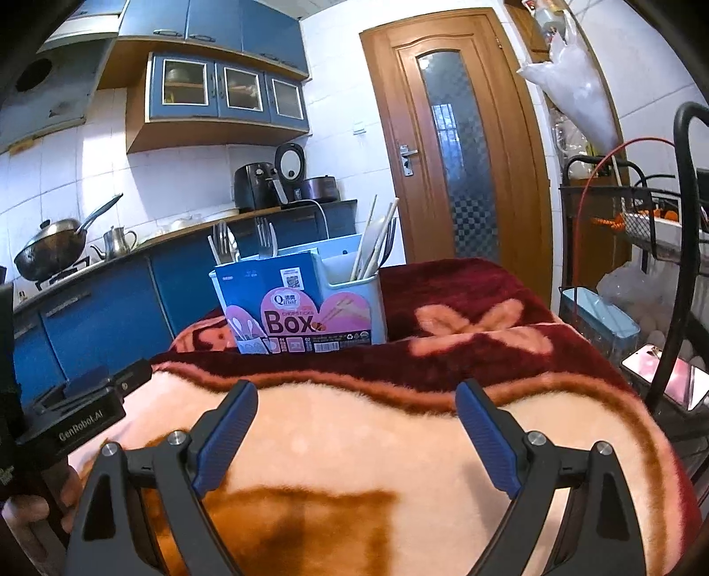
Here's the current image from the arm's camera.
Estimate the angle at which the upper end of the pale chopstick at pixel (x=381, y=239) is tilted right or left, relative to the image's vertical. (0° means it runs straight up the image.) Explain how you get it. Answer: Ends: upper (x=396, y=197); lower (x=366, y=281)
Result: 20° right.
